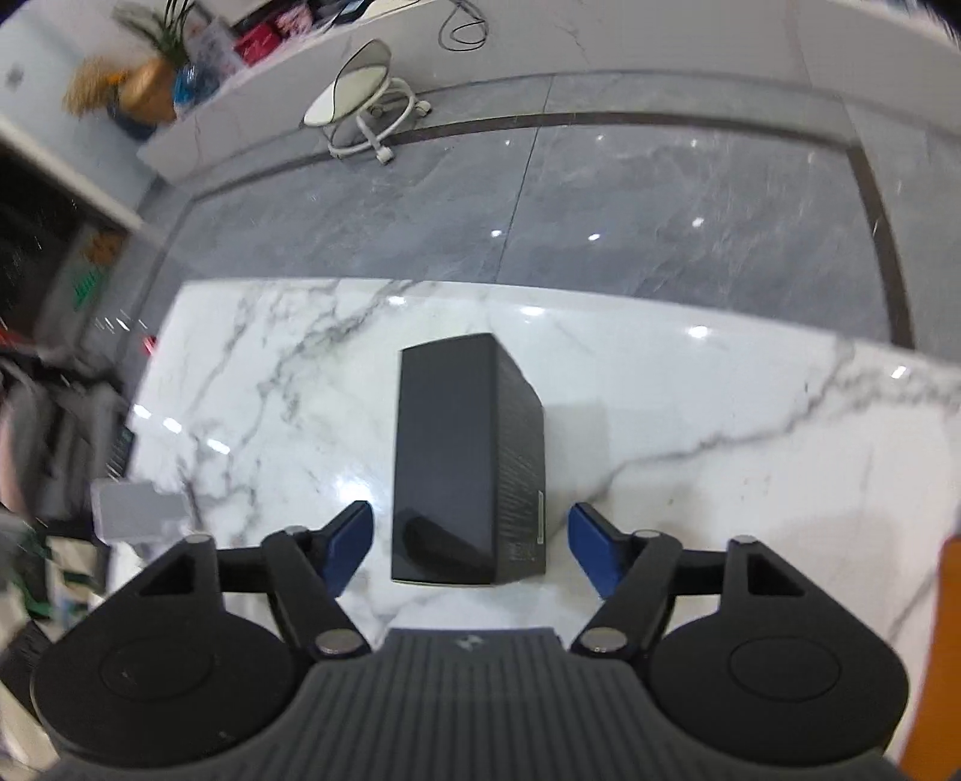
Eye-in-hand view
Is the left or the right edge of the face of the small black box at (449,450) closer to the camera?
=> the right edge
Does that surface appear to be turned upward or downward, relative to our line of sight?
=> upward
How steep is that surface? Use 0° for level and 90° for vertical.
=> 6°
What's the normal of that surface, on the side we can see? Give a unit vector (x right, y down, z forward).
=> x=-0.26, y=-0.37, z=-0.89
